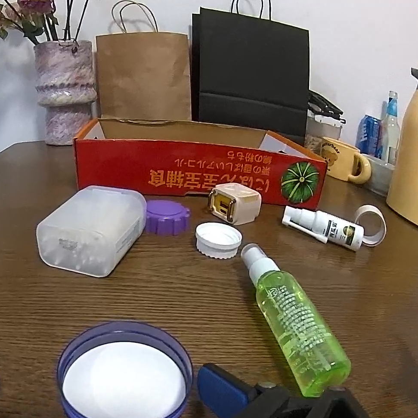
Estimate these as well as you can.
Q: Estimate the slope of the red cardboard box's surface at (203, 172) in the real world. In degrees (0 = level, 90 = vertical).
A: 88°
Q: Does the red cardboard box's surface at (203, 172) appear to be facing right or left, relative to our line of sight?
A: Right
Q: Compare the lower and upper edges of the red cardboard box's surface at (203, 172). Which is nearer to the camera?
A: The upper edge
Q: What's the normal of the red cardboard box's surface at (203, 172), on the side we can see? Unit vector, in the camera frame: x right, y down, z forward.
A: x=0.19, y=0.42, z=-0.89
